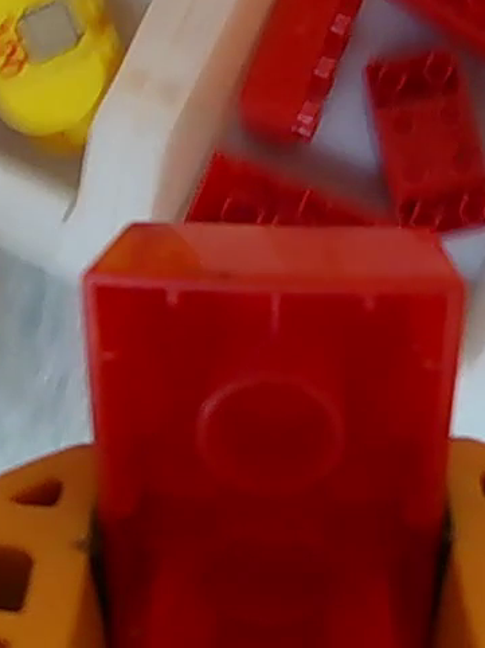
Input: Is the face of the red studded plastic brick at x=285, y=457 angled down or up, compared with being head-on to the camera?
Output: Down.
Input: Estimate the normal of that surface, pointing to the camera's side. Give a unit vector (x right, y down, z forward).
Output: x=-0.01, y=0.37, z=-0.93
